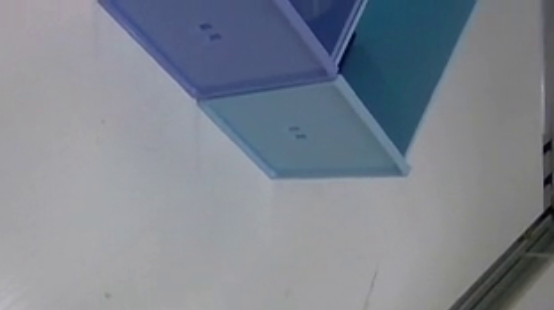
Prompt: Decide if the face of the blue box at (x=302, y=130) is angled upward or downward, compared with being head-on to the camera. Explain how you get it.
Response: Normal (right, down, forward): x=-0.35, y=0.84, z=-0.42
Result: downward

